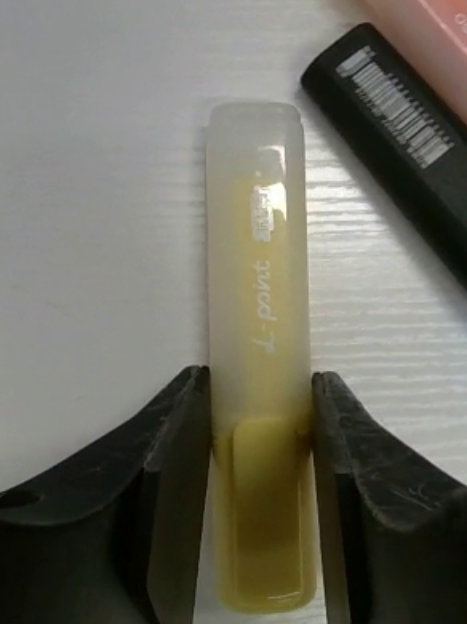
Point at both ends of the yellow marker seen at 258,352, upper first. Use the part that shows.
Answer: 248,102 and 268,612
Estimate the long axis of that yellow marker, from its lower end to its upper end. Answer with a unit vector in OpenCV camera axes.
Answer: [-0.03, -0.99, 0.10]
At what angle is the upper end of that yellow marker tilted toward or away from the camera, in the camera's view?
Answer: away by 3 deg
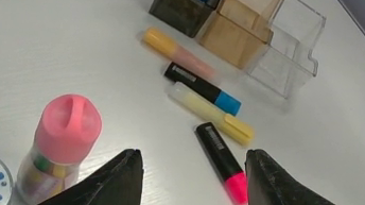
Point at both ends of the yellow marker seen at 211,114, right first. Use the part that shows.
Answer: 252,140 and 171,88
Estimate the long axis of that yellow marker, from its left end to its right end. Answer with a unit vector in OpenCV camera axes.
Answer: [0.84, 0.54, 0.00]
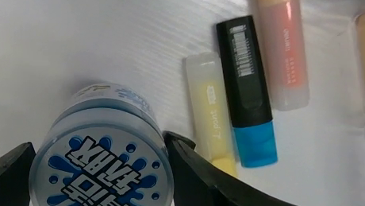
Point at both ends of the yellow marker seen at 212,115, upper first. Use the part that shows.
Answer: 202,53 and 221,178
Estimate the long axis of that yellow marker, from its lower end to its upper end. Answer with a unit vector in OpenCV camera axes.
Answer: [-0.16, -0.96, -0.21]
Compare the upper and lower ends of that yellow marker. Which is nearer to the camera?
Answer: upper
